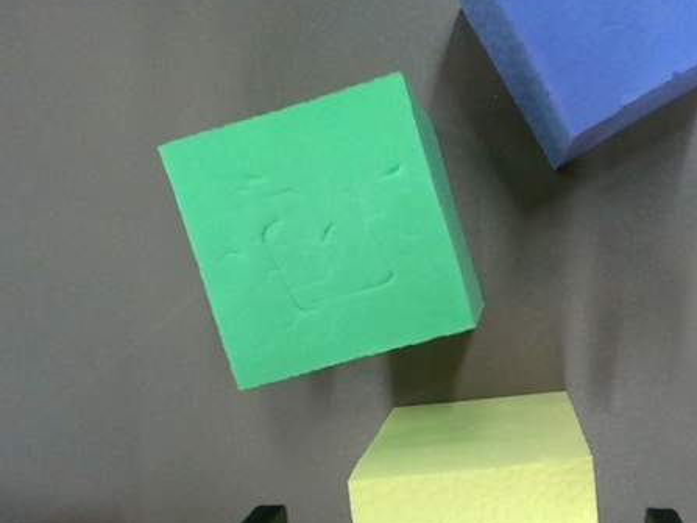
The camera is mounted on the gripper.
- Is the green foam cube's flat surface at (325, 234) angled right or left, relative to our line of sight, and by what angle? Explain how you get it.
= Normal (right, down, forward): (-0.25, 0.04, -0.97)
Result: 17 degrees left
